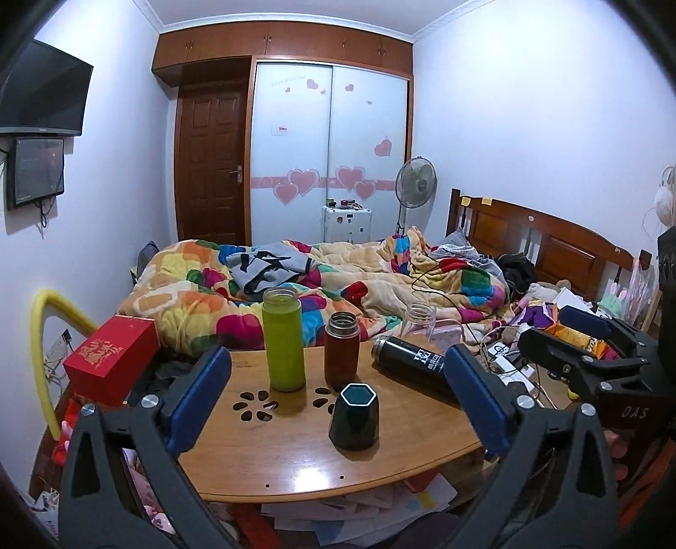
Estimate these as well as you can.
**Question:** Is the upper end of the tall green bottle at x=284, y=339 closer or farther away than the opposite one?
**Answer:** closer

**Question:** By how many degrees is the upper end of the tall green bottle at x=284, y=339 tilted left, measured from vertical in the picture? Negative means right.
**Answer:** 4

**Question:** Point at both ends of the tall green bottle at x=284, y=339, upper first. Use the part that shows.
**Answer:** x=281, y=286 and x=288, y=392

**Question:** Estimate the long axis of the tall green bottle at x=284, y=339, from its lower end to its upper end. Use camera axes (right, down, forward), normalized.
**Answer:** x=0.03, y=-0.95, z=-0.30

